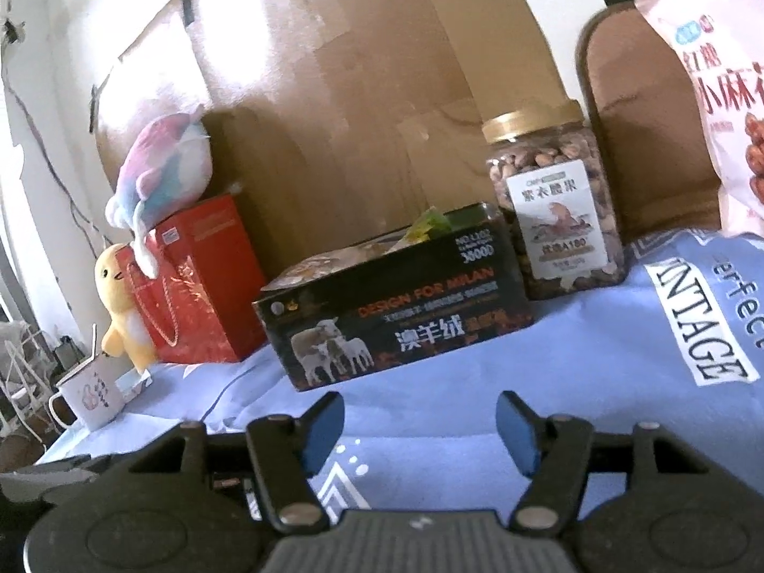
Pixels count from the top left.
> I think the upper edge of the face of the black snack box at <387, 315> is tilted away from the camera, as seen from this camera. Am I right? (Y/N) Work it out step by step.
Normal (right, down, forward): [-0.15, 0.29, -0.95]
Result: N
